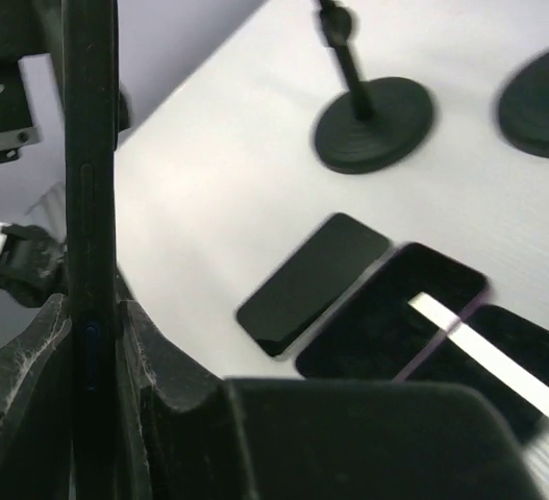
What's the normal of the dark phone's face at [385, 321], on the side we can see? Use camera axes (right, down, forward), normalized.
(-0.40, -0.46, -0.80)
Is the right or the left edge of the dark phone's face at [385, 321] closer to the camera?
The right edge
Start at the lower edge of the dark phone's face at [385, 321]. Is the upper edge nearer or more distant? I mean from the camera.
More distant
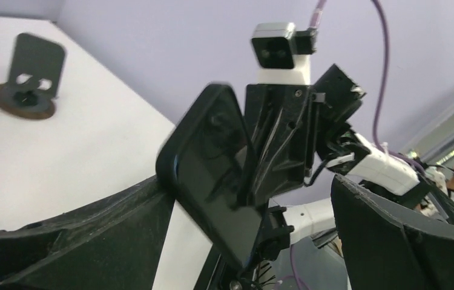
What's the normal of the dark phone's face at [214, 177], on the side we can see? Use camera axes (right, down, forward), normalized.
(0.88, 0.07, -0.47)
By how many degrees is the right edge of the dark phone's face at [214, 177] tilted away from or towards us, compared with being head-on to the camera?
60° away from us
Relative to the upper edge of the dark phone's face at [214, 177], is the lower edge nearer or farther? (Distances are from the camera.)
Farther
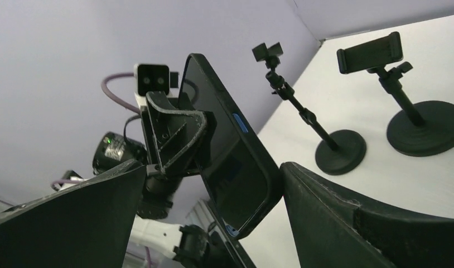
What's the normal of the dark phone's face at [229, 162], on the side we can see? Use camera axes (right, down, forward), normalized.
(-0.84, 0.08, -0.53)
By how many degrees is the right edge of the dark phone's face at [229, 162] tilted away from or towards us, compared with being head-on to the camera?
58° towards us
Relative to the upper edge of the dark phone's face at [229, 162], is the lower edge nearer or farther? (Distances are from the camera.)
Farther
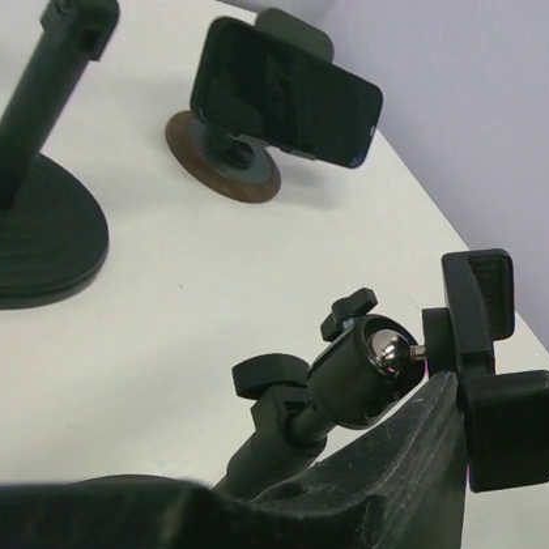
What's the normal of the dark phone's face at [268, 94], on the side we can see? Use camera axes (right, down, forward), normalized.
(0.47, 0.39, -0.79)
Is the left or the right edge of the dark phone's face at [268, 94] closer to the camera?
The left edge
